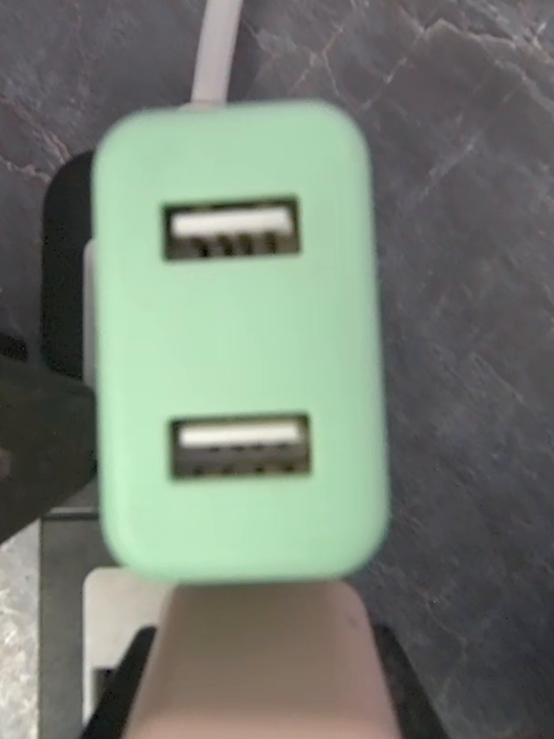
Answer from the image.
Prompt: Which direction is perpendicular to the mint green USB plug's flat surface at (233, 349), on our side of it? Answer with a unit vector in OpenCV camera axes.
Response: (-0.01, 0.03, -1.00)

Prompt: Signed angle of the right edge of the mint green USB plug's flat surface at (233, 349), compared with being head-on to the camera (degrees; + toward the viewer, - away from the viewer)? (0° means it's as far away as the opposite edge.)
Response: 4

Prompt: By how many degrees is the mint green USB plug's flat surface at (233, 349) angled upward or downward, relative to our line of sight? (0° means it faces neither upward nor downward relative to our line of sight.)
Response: 0°

